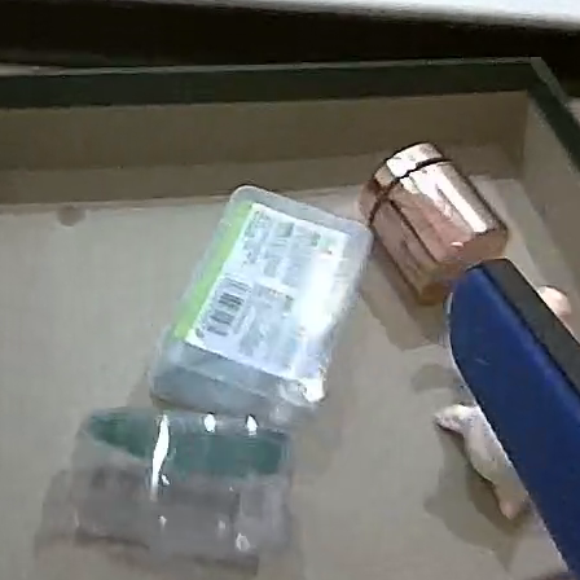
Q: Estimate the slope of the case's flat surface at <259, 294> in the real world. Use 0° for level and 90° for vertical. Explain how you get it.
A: Normal (right, down, forward): [0.20, -0.58, -0.79]
Up: [0.21, -0.57, -0.79]
Result: 1 degree
